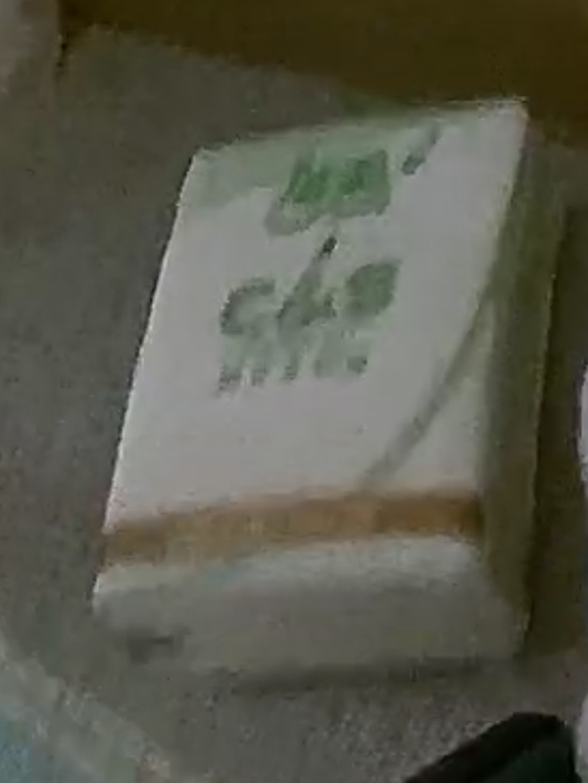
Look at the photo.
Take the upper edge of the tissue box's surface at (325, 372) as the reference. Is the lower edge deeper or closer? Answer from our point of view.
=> Closer.
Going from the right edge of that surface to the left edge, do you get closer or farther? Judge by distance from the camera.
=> Farther.
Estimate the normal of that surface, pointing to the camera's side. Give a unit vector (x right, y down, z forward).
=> (-0.43, -0.56, -0.71)
